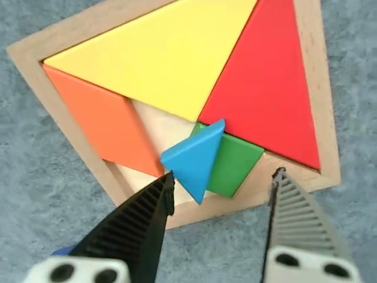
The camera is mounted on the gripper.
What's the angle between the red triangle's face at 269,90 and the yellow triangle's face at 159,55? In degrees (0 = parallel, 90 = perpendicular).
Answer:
2°
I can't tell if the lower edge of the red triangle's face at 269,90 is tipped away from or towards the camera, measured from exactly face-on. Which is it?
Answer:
Away from the camera
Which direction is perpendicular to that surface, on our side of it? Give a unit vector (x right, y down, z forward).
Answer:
x=-0.01, y=0.51, z=-0.86
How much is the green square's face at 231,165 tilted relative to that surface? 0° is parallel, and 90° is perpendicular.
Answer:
2°
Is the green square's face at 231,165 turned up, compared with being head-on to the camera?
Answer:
No
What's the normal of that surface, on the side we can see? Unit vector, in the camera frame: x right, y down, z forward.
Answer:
x=-0.04, y=0.53, z=-0.85
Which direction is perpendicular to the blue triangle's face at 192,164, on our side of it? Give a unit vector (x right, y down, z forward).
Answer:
x=-0.18, y=0.42, z=-0.89
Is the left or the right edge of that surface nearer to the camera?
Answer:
The right edge
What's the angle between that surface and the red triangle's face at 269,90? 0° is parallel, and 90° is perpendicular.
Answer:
11°
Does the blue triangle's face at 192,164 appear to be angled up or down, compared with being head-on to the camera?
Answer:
Down
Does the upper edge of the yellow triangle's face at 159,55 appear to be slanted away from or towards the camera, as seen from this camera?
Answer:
Towards the camera
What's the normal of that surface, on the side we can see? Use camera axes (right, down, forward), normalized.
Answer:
x=-0.04, y=0.51, z=-0.86
